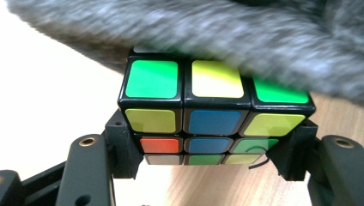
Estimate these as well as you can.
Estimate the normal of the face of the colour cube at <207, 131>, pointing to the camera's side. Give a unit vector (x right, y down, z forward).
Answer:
[-0.01, 0.80, -0.60]
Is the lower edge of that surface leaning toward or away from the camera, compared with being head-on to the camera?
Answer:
away
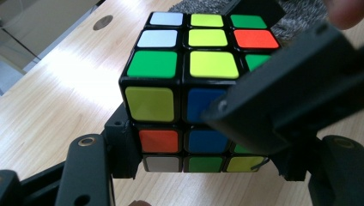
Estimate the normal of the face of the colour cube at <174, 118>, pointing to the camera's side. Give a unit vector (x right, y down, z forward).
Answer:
[-0.08, 0.70, -0.71]
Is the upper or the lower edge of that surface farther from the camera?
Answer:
lower
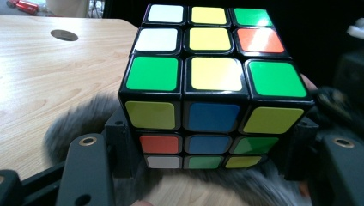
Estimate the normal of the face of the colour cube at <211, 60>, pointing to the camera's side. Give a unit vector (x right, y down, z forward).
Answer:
[0.03, -0.54, -0.84]
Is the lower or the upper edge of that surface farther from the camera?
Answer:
upper
